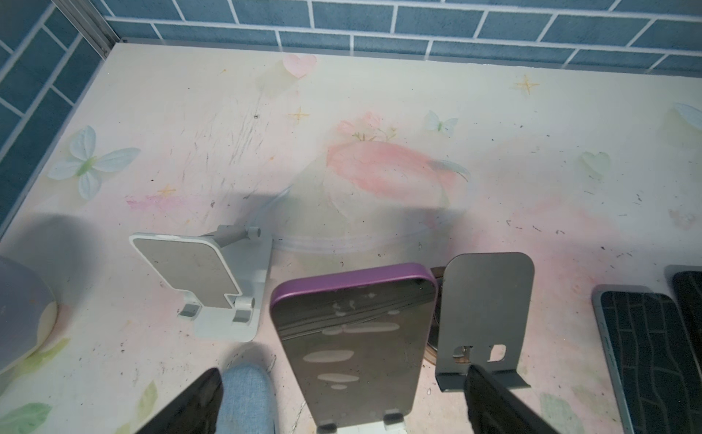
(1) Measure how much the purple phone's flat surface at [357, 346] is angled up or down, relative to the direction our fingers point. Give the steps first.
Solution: Normal (right, down, forward): x=0.12, y=0.55, z=-0.83
Fingers: x=-0.05, y=-0.39, z=0.92
Result: Down by 11 degrees
